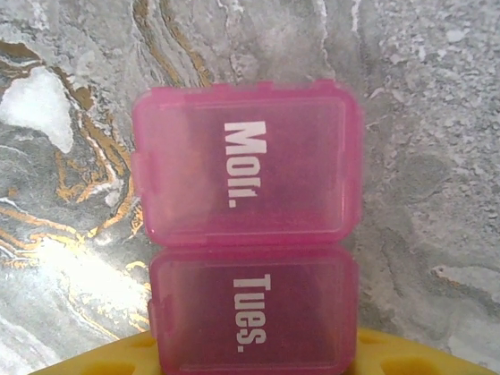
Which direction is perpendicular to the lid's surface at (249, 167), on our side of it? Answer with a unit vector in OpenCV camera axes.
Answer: x=-0.04, y=0.15, z=-0.99
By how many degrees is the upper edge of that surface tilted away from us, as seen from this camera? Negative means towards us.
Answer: -5
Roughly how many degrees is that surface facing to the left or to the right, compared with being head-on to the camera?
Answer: To the left by 2°.
